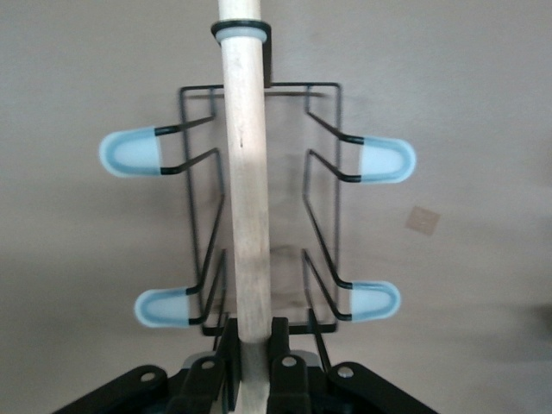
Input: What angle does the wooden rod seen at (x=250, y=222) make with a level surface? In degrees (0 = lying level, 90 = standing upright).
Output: 1 deg
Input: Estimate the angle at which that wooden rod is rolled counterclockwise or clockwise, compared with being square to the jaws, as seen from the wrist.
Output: 0 deg
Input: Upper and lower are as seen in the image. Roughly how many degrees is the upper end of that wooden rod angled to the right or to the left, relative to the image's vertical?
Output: 2 deg left
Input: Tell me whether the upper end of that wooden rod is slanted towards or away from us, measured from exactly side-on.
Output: towards
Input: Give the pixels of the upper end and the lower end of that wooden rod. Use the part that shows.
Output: (x=244, y=36) and (x=256, y=413)
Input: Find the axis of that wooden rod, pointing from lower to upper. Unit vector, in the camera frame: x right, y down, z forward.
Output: x=-0.02, y=-0.99, z=-0.16
